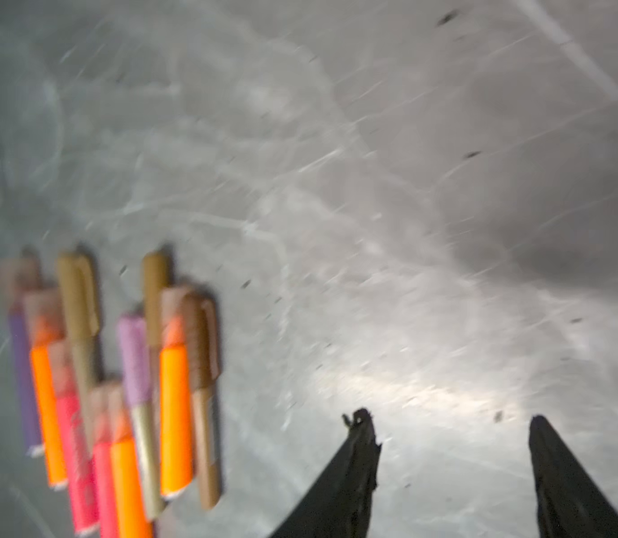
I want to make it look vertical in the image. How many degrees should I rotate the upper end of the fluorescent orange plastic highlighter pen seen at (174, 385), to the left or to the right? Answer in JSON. {"turn": "right", "degrees": 2}
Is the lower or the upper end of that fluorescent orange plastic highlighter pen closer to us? the upper end
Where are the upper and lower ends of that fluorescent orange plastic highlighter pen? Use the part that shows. (171, 287) and (178, 495)
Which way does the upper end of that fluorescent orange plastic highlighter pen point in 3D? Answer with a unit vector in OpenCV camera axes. x=-0.01, y=-0.99, z=-0.11
